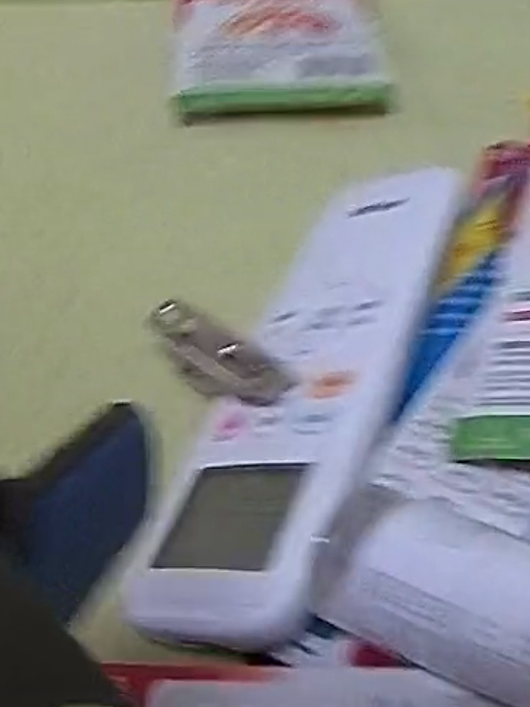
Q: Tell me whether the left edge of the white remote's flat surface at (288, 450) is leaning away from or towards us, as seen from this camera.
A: Away
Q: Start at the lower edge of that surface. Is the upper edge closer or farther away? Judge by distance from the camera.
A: Farther away
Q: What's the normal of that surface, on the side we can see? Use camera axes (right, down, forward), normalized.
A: x=-0.36, y=-0.74, z=-0.57
